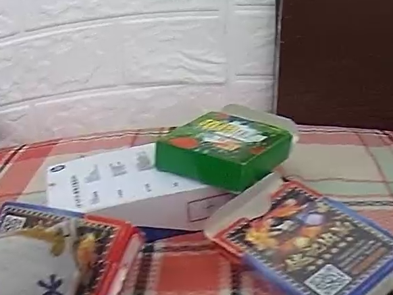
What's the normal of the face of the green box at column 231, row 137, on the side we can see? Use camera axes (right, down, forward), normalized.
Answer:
(0.02, -0.89, -0.46)
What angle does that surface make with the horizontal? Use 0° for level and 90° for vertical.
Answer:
7°
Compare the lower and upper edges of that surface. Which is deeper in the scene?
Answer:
The upper edge
